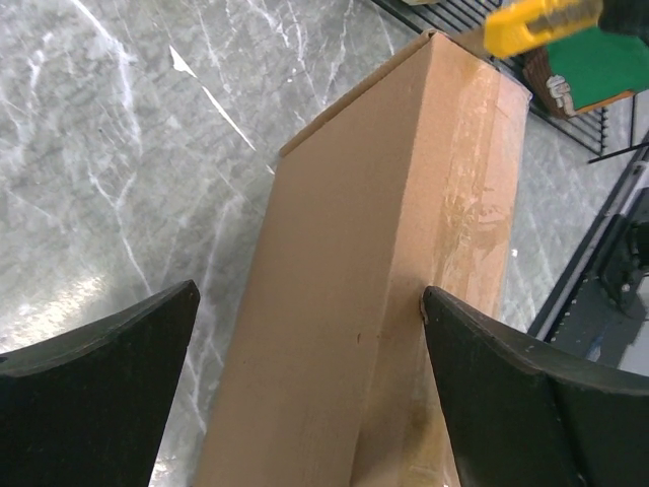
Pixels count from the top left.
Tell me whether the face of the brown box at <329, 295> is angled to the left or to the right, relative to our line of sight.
to the left
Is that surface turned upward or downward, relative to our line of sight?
upward
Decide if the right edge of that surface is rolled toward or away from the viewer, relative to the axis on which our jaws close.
toward the viewer
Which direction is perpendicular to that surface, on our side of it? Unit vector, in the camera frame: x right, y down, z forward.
x=-0.86, y=-0.30, z=-0.42
